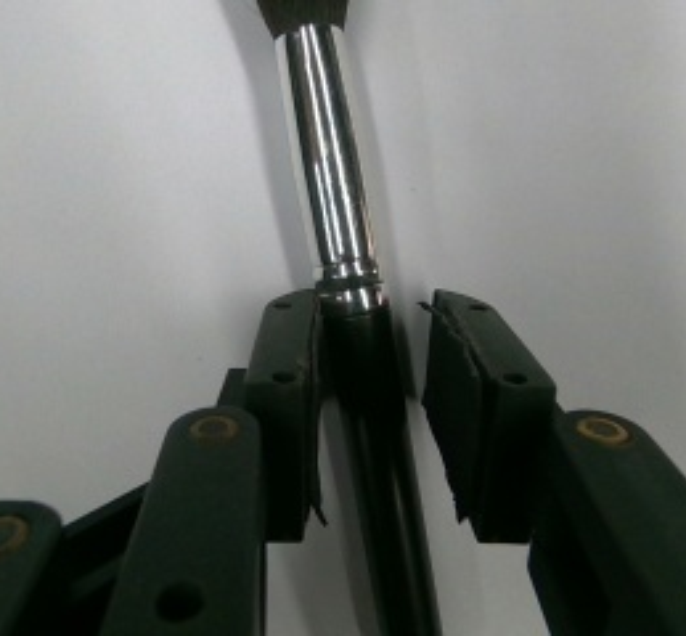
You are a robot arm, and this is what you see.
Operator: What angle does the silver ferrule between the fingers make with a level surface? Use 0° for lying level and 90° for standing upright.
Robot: 6 deg
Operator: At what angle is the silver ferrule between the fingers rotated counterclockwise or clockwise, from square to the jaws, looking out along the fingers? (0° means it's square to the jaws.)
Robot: counterclockwise by 10 deg
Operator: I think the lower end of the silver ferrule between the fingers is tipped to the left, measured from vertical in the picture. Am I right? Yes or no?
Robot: no
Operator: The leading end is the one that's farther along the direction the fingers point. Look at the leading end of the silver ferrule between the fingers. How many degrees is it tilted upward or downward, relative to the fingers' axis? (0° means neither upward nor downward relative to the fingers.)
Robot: upward by 74 deg
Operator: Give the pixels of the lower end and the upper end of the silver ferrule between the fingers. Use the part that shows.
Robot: <352, 313> and <305, 25>
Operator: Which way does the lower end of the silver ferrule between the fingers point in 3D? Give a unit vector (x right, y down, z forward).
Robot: x=0.16, y=0.99, z=0.03
